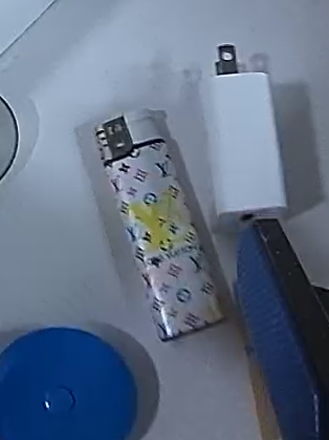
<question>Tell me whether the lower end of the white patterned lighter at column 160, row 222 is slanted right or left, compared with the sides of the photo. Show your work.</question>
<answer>Ends: lower column 196, row 331; upper column 124, row 113
Result: Right</answer>
